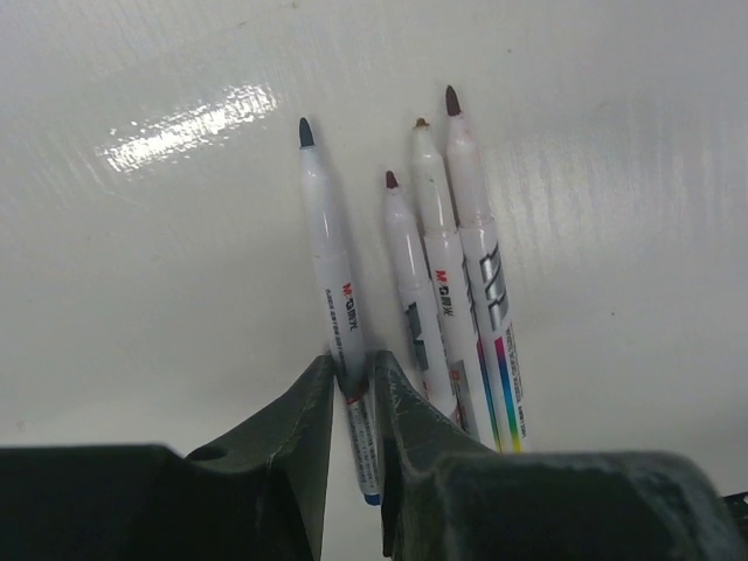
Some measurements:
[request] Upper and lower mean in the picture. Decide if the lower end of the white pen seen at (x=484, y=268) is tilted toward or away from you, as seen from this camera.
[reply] Away.
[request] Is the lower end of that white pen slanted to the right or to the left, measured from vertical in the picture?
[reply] Right.
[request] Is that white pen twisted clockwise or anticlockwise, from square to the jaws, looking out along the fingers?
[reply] Anticlockwise.
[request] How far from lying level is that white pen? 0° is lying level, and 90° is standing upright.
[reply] 1°.
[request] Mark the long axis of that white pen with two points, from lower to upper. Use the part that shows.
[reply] (x=516, y=451) and (x=450, y=86)
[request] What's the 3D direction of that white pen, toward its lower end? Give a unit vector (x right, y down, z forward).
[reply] [0.27, 0.87, 0.42]
